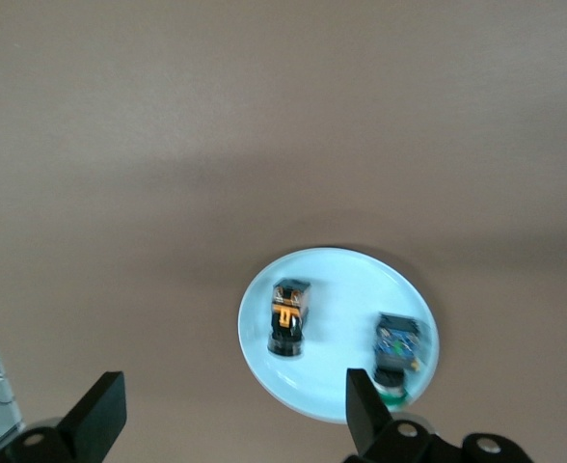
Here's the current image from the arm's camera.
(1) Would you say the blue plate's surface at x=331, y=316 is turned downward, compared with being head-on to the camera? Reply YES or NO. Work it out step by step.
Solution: Normal (right, down, forward): [-0.20, 0.29, -0.94]
Result: YES
